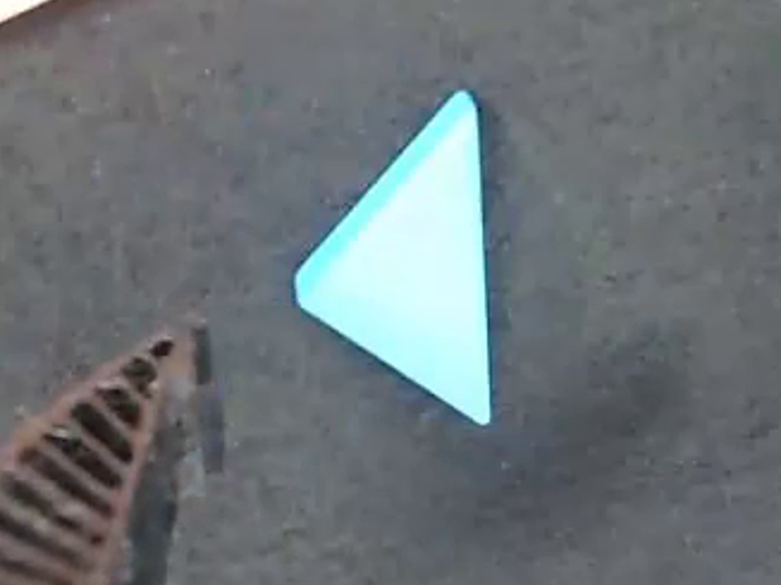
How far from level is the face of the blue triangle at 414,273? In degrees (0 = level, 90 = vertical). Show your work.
Normal (right, down, forward): (0.05, 0.52, -0.86)
Up: (0.06, 0.51, -0.86)
Result: 1 deg.
